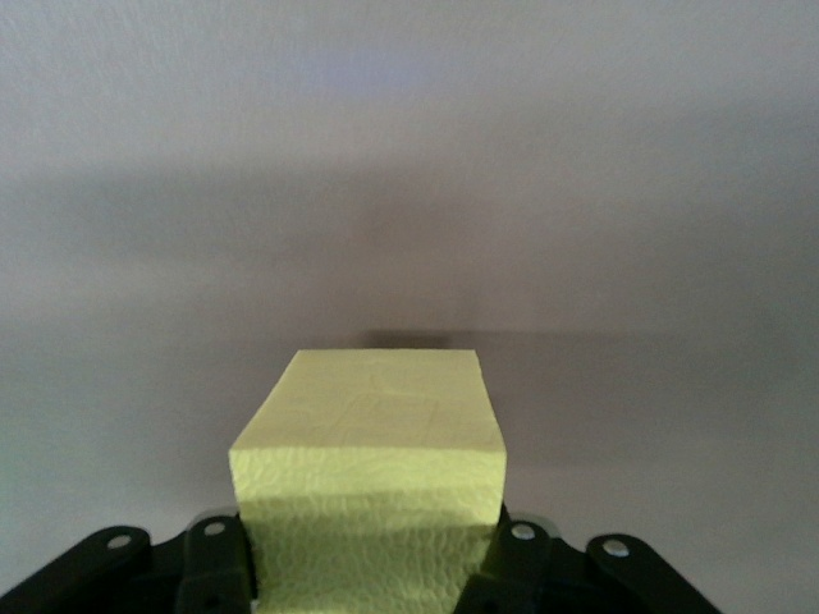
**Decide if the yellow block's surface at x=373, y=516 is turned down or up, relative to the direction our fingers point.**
down

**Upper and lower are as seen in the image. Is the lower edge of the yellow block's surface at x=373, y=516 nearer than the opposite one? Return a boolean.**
false

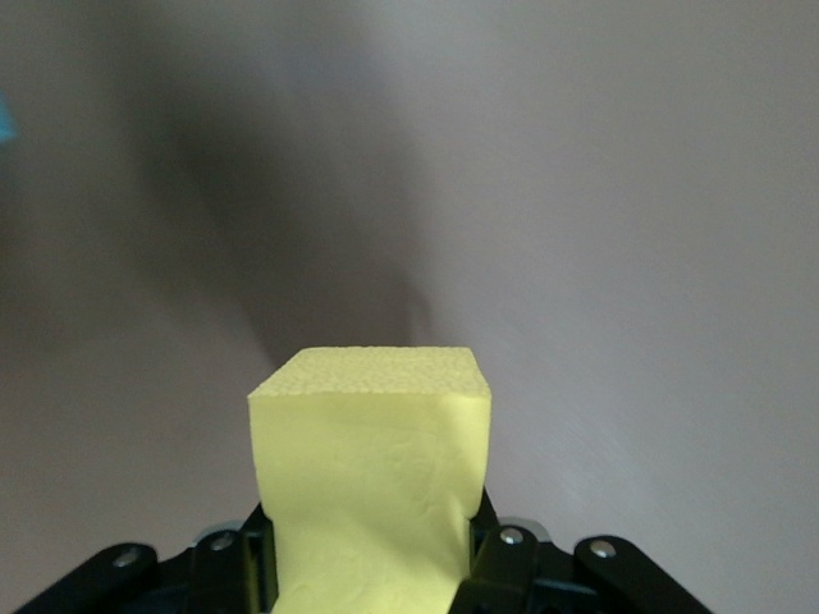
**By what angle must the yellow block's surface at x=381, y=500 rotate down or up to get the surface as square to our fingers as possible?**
0 degrees

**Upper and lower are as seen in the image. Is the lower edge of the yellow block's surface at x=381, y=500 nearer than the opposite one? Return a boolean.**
false

